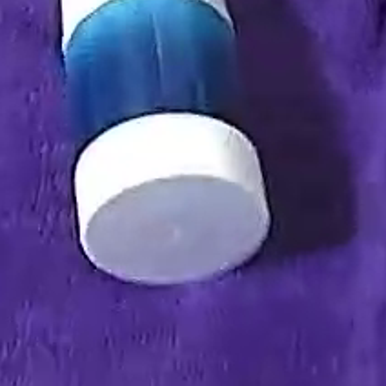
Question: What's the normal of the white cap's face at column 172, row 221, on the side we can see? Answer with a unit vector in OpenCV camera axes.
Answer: (0.11, 0.77, -0.63)

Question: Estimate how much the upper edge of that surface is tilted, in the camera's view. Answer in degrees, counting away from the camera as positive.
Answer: -52

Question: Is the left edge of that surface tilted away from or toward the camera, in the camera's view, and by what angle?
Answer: Toward the camera by 10 degrees

